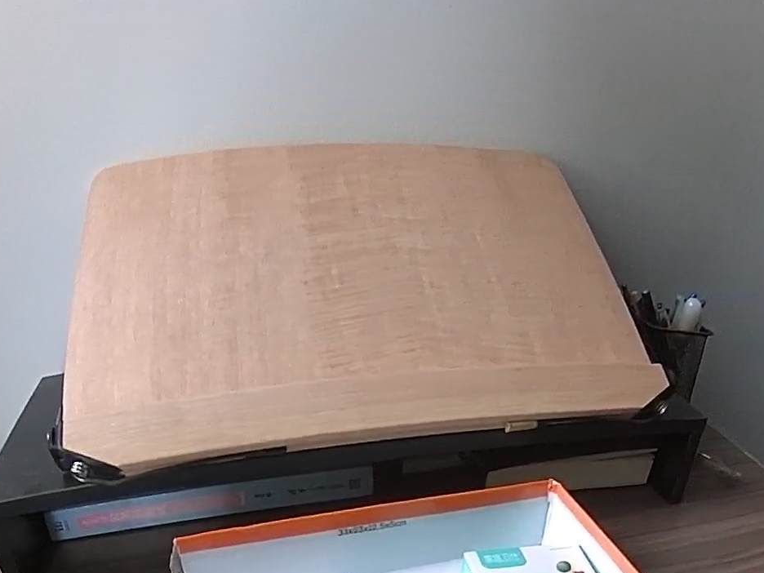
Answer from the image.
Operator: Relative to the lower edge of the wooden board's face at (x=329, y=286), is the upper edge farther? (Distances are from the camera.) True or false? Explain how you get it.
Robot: Normal (right, down, forward): (0.16, -0.64, -0.75)
Result: True.
